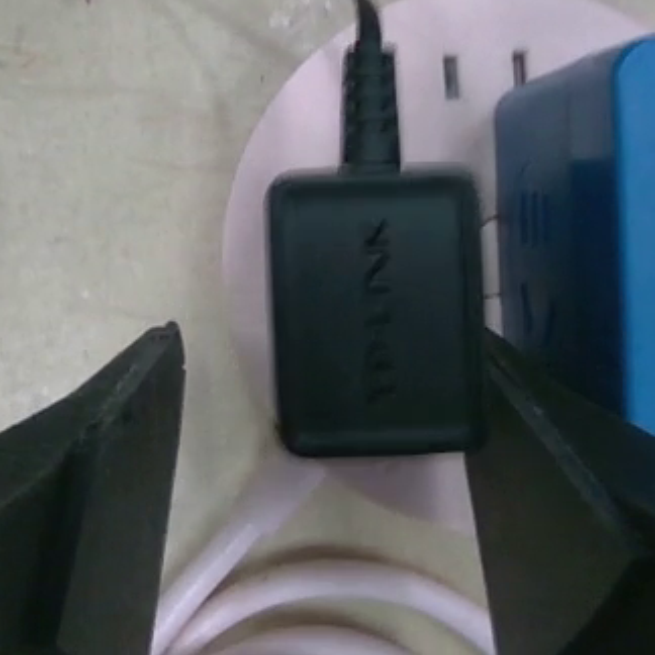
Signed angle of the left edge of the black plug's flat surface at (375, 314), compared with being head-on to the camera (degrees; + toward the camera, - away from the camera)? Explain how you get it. Normal (right, down, forward): x=-0.05, y=0.03, z=-1.00
Result: 0
